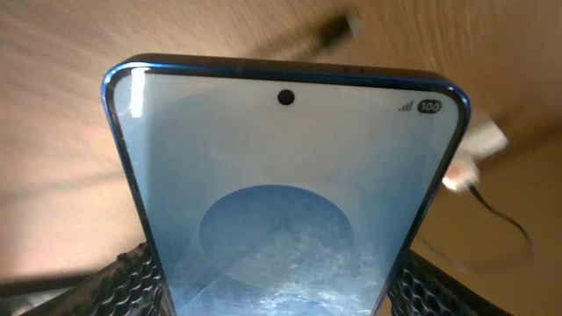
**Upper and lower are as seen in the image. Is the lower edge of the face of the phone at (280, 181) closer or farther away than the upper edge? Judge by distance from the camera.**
Farther away

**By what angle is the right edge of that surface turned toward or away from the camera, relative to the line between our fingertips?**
Toward by 1°

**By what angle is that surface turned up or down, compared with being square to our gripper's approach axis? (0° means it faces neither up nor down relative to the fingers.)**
Down by 6°

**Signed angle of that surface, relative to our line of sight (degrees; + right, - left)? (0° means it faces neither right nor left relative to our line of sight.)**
-2

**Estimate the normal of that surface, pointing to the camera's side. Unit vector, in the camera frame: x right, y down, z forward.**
(-0.03, 0.53, -0.85)

